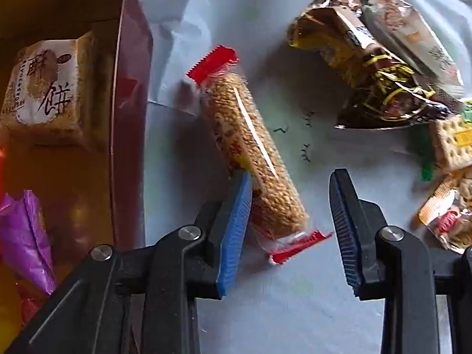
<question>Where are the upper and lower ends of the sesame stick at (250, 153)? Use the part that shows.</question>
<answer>(205, 51) and (300, 253)</answer>
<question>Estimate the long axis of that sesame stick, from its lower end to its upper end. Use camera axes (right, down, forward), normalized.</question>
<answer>[-0.41, -0.91, 0.10]</answer>
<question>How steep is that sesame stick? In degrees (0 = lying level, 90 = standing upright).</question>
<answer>4 degrees</answer>
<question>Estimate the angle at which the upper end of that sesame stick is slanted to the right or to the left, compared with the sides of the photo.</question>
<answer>left by 25 degrees</answer>
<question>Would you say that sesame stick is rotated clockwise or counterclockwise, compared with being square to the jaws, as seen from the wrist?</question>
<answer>CCW</answer>
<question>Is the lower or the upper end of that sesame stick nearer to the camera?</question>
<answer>lower</answer>
